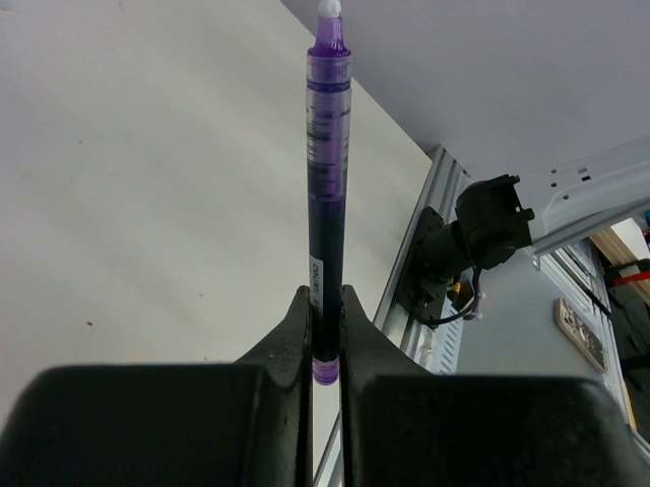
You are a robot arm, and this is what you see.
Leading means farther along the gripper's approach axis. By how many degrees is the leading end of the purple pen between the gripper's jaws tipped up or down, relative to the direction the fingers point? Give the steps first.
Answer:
Ends: upper column 329, row 0; lower column 324, row 384
Axis, lower to upper (right, down, forward): (0.01, -0.82, -0.57)
Fingers: (0.01, -0.77, 0.64)
Result: Up by 75°.
